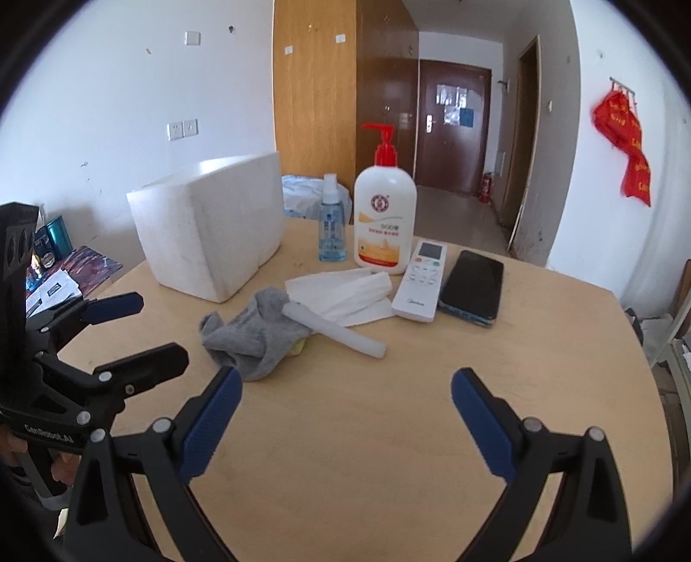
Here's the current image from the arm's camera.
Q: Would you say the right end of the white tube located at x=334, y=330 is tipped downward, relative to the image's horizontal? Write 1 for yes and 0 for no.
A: 1
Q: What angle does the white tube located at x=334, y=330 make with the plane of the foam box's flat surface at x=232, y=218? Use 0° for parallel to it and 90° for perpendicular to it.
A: 76 deg
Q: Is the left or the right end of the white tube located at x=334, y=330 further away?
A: the left end
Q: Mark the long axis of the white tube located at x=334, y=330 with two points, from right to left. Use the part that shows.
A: x=384, y=354 and x=283, y=305
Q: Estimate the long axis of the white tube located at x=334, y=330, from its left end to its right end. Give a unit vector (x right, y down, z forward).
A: (0.90, 0.41, -0.18)
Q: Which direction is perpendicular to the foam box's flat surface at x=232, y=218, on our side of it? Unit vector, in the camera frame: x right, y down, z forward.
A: (0.94, 0.19, -0.27)
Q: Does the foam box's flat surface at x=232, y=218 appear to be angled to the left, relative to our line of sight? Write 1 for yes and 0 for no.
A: 0
